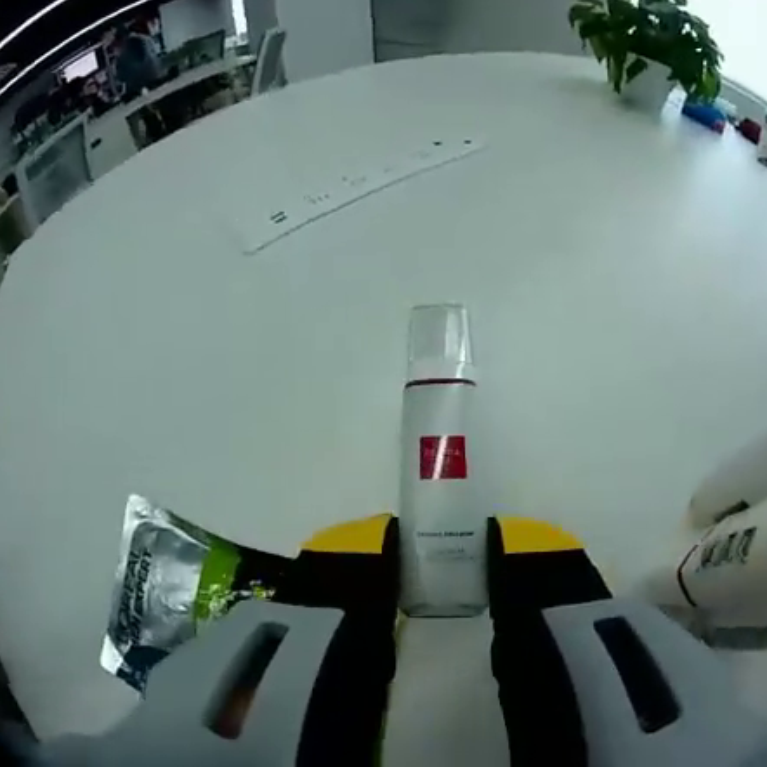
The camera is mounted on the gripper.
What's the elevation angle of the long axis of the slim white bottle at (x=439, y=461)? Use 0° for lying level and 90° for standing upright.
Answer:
1°.
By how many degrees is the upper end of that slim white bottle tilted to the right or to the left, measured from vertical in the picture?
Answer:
1° right.
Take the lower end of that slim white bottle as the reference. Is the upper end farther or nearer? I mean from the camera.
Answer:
Farther.
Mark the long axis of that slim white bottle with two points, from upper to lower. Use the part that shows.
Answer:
(x=441, y=304) and (x=436, y=616)
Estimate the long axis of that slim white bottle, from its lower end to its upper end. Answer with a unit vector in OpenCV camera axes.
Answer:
[0.10, -0.86, 0.51]
